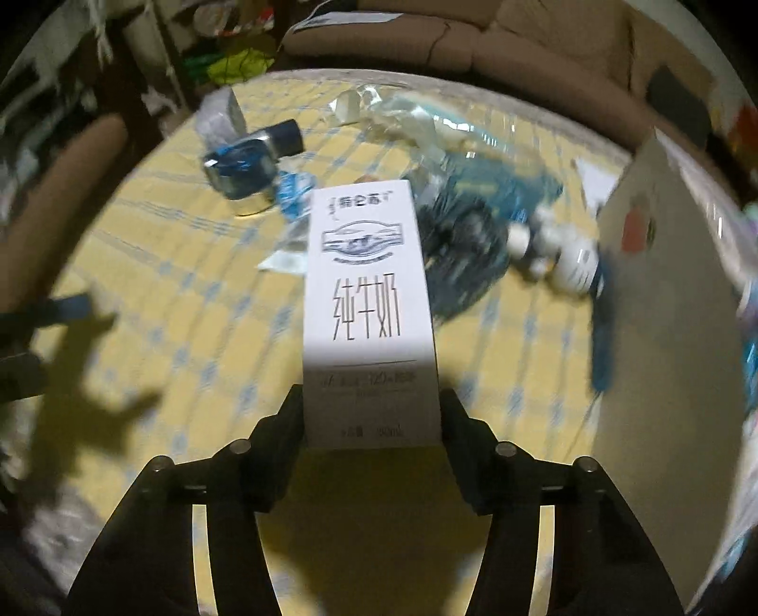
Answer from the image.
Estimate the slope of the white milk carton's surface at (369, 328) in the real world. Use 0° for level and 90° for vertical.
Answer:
3°
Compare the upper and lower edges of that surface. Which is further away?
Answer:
The upper edge
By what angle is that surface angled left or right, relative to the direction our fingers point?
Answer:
Left by 5°
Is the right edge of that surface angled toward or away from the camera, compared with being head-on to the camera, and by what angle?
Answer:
Toward the camera by 4°
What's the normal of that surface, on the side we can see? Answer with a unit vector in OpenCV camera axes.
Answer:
[-0.04, -0.39, -0.92]
